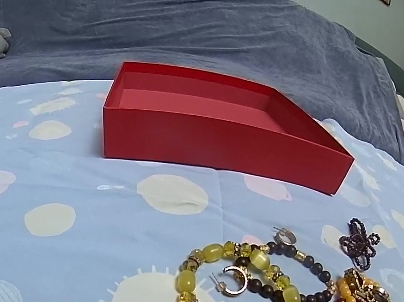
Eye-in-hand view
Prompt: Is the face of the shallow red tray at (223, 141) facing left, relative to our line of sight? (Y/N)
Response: N

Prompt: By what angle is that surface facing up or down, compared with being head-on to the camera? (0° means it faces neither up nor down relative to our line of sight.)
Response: down by 28 degrees

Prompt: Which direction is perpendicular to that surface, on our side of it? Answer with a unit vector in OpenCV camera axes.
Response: (0.14, 0.48, -0.86)

